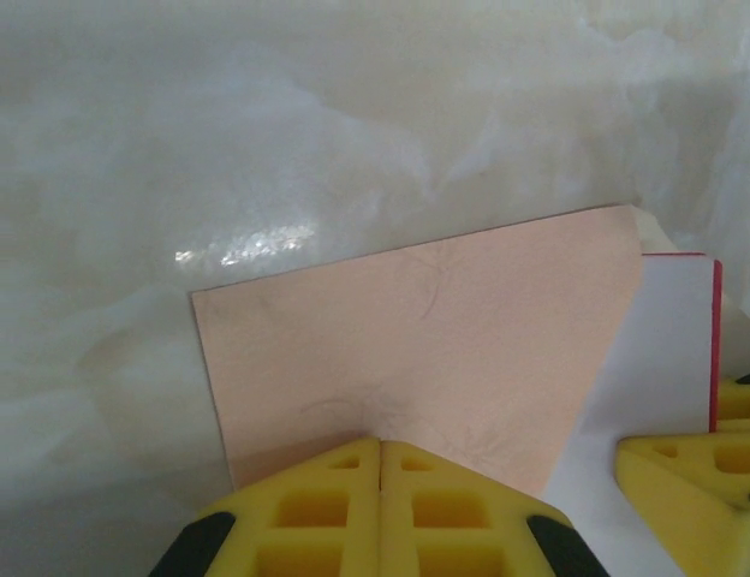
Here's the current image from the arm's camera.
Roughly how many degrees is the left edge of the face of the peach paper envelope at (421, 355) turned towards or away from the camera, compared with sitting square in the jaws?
30 degrees towards
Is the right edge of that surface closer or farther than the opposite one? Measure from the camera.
farther
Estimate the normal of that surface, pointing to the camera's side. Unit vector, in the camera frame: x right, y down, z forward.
[0.49, 0.06, -0.87]
